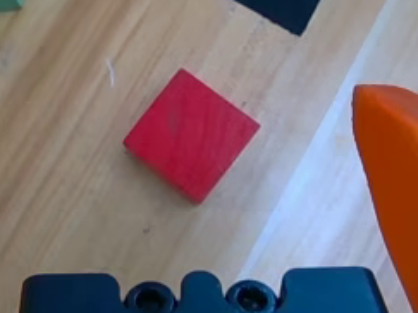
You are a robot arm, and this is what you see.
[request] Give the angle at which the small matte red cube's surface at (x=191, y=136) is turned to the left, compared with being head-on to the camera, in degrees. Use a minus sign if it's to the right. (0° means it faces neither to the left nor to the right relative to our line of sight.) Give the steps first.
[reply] Normal (right, down, forward): x=0.01, y=-0.09, z=-1.00
Result: 1
